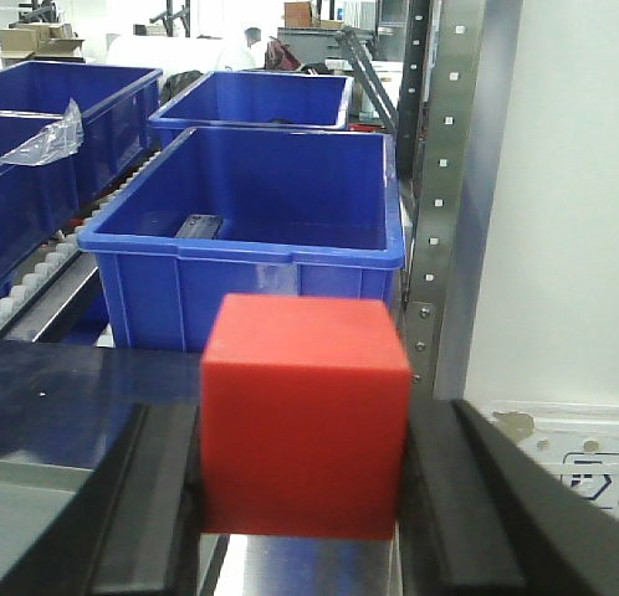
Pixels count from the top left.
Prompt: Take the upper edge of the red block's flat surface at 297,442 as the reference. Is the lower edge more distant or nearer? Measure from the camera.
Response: More distant

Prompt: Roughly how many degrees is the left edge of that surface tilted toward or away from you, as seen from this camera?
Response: Toward me by 5 degrees

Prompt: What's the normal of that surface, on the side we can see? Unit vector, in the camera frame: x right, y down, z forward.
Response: (0.09, 0.42, -0.90)

